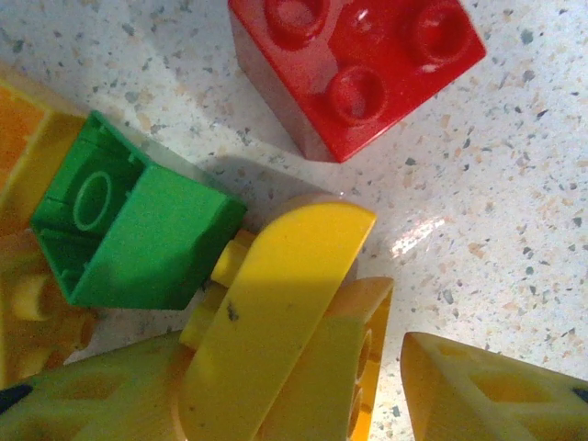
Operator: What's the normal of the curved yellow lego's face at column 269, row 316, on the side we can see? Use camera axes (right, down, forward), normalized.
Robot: [0.00, 0.10, -1.00]
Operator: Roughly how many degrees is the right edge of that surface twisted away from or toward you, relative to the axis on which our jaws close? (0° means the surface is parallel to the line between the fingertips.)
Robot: away by 1°
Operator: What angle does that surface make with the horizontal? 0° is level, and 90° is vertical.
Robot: 8°
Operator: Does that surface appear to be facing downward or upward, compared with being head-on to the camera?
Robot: down
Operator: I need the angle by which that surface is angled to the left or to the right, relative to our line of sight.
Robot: left by 4°
